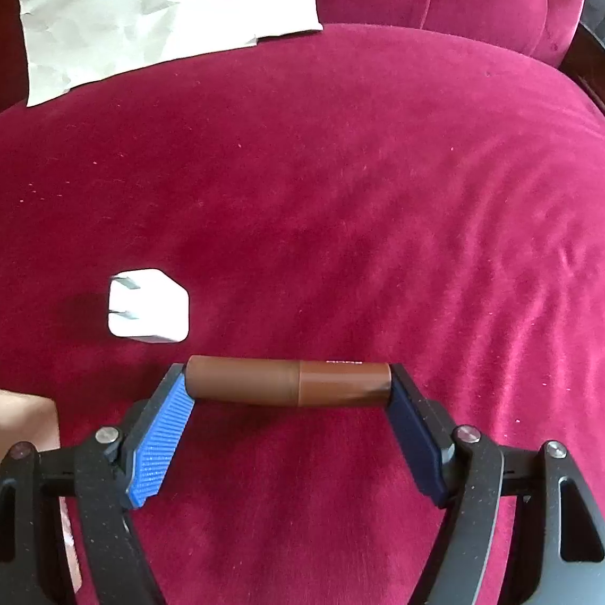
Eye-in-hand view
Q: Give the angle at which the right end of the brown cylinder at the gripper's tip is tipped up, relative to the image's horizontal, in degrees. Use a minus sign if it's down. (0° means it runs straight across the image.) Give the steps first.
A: Ends: right (x=391, y=386); left (x=183, y=375)
Result: -3
